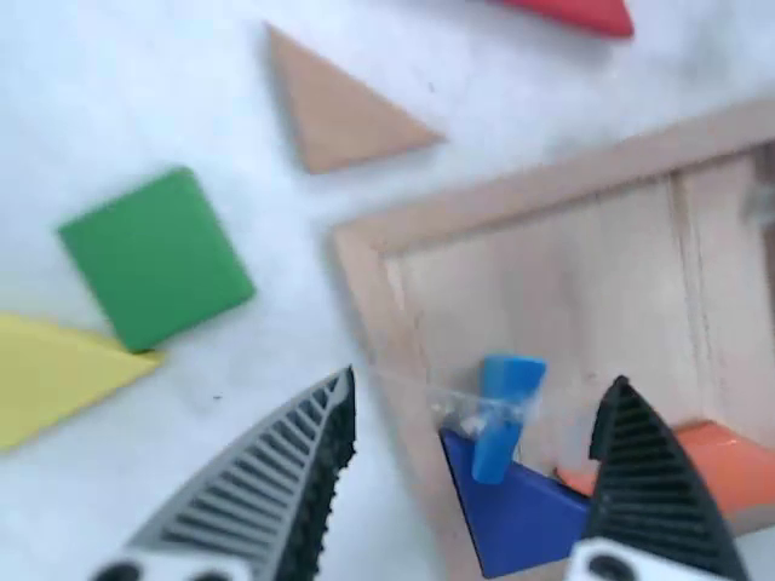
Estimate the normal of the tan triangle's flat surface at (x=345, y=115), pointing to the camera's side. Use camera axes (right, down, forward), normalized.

x=0.06, y=0.15, z=-0.99

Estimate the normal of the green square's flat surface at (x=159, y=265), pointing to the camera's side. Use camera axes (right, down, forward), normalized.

x=-0.01, y=0.23, z=-0.97

